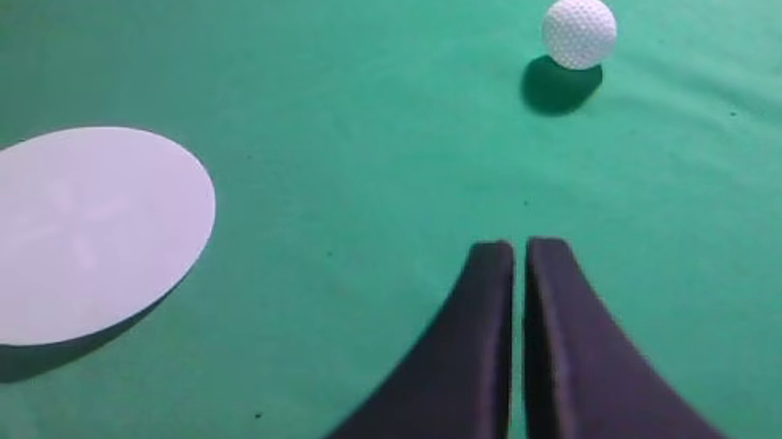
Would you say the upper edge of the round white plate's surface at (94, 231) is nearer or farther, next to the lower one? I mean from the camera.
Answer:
Farther.
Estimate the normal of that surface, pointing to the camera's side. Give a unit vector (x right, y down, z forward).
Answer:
[-0.04, -0.61, -0.79]
